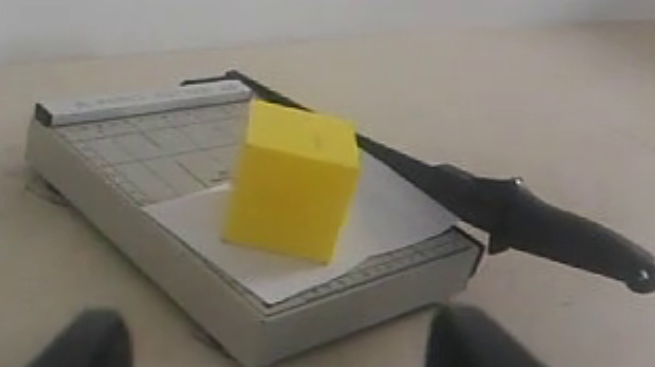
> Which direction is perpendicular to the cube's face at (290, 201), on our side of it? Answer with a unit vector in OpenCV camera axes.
x=0.03, y=0.50, z=-0.87
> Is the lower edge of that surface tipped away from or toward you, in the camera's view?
away from me
